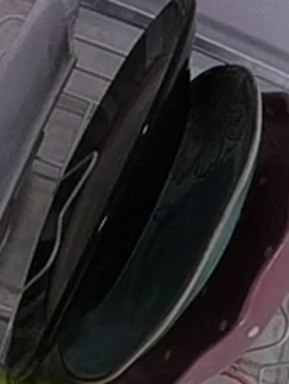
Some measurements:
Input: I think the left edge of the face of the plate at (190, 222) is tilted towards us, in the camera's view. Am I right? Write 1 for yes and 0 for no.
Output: 0
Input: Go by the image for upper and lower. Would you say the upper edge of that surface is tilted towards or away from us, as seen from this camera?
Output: Away.
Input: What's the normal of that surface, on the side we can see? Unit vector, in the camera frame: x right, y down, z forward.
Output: [-0.77, -0.47, -0.44]
